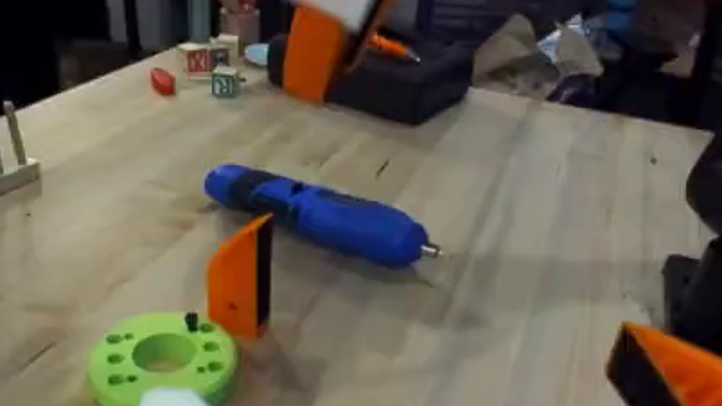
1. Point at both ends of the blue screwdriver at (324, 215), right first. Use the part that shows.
(439, 256) and (207, 173)
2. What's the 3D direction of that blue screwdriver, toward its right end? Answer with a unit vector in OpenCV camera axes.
x=0.87, y=0.29, z=-0.41
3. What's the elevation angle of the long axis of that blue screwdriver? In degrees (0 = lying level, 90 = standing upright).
1°
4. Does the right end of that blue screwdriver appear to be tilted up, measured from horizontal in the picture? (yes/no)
no
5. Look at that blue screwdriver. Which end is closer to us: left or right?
the right end
